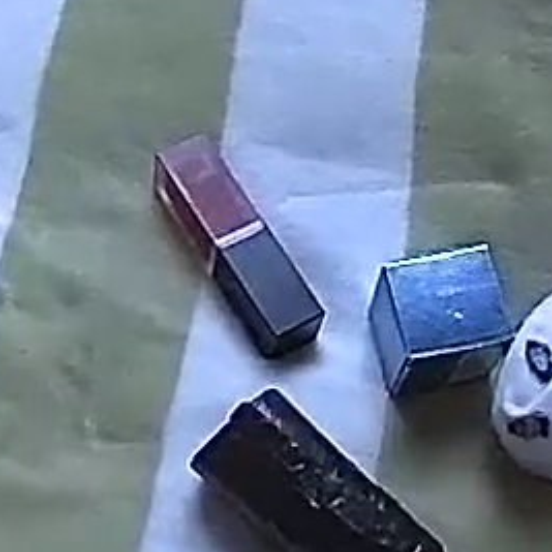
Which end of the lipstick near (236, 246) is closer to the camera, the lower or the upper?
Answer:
Lower
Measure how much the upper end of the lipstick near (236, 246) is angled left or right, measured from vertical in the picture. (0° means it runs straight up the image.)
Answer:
Left by 33 degrees
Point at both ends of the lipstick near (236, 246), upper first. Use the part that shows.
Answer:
(169, 144) and (303, 348)
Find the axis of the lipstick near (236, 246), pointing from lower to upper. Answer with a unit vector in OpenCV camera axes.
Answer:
x=-0.52, y=-0.78, z=0.35
